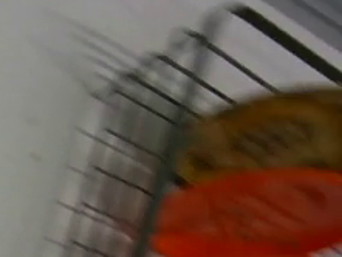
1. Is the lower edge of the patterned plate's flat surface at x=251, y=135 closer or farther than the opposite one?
Farther.
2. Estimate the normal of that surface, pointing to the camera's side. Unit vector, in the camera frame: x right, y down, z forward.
(-0.13, 0.33, -0.94)
